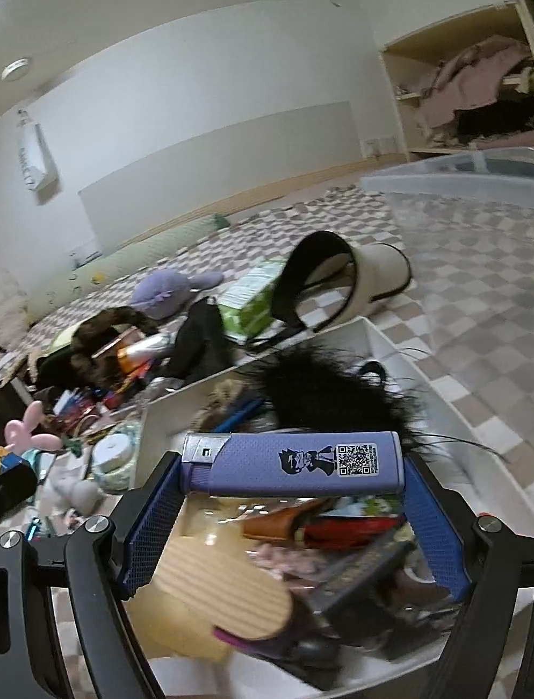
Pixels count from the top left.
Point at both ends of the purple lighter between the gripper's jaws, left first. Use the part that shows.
181,464 and 403,461
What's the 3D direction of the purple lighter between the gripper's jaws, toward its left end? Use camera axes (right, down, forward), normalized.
x=-0.99, y=0.03, z=0.12
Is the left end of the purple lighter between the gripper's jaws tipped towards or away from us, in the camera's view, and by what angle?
away by 3°
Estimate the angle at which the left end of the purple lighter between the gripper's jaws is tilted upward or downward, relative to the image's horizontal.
down by 1°
